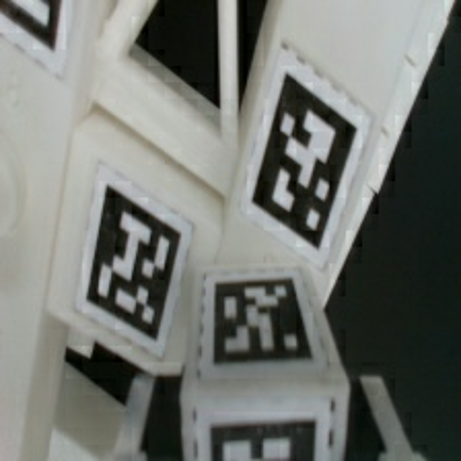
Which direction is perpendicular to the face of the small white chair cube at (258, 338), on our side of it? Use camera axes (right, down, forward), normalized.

(-0.02, -0.90, -0.44)

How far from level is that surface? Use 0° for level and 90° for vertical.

86°

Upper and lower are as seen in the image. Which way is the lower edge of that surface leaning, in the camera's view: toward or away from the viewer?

Toward

